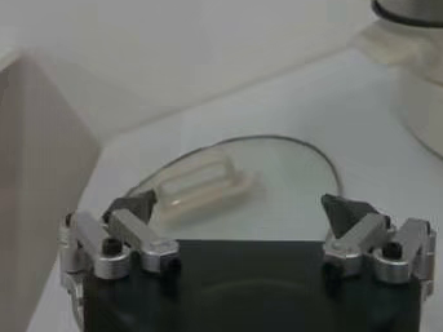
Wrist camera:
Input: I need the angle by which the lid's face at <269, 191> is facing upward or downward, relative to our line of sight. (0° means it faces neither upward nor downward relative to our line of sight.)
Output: upward by 51°
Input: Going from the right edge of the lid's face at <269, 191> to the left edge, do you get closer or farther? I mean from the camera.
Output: farther
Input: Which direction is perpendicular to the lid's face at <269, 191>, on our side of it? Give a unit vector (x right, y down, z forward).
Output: x=-0.32, y=-0.78, z=-0.53
